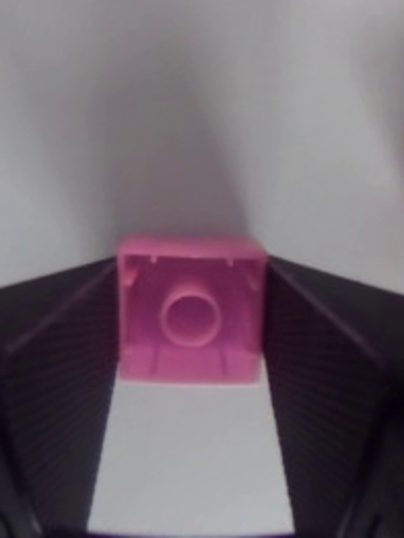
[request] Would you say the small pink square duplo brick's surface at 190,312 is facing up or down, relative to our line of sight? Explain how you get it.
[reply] Normal (right, down, forward): [0.01, 0.26, -0.97]
Result: Down
